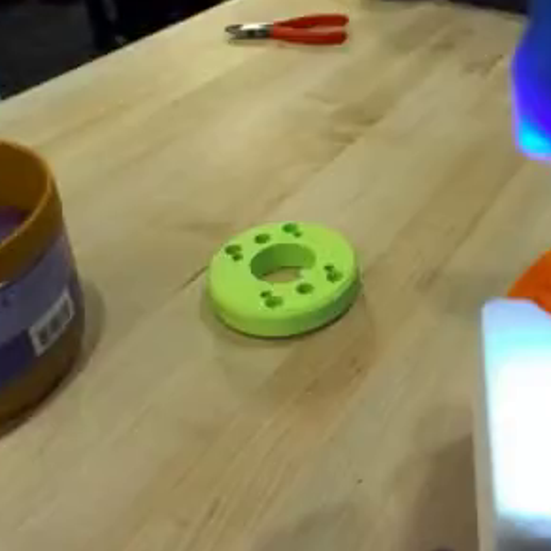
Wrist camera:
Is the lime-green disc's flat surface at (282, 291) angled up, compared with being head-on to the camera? yes
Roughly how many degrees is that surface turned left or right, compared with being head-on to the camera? 11° left
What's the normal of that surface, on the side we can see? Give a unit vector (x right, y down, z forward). x=-0.13, y=-0.75, z=-0.65
